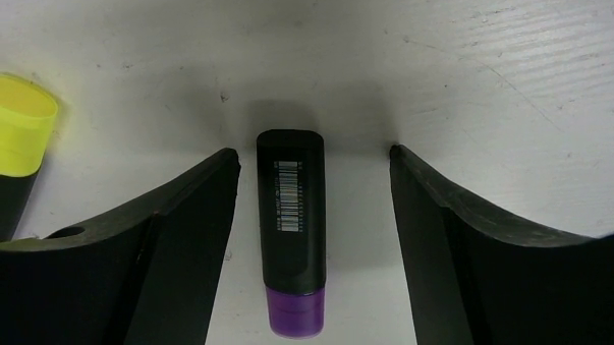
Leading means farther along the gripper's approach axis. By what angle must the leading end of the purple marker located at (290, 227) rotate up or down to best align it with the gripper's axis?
Turn it down by 62 deg.

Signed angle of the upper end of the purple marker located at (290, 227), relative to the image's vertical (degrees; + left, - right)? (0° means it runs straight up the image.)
3

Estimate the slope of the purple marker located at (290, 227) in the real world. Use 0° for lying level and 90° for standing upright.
8 deg.

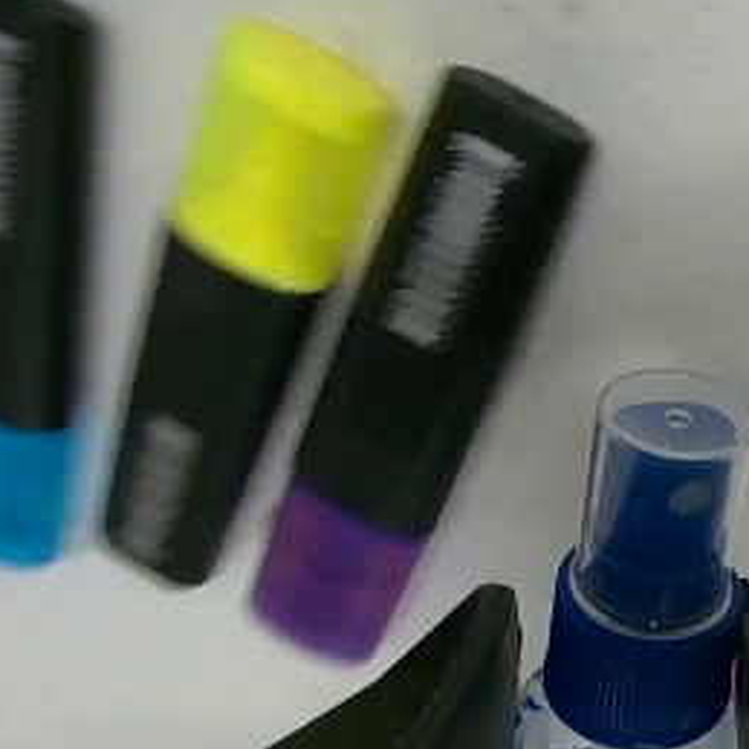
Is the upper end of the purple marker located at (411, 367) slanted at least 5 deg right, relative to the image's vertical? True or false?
True.

